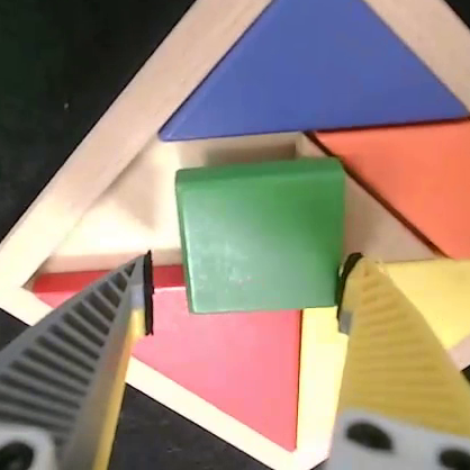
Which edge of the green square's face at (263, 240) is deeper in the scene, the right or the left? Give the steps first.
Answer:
Normal (right, down, forward): [0.10, 0.50, -0.86]
Result: The right edge.
